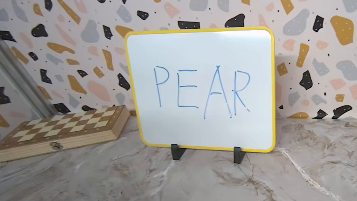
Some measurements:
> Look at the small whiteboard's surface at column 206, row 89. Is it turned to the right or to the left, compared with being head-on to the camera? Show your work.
Normal (right, down, forward): x=-0.57, y=0.10, z=-0.81
Result: to the left
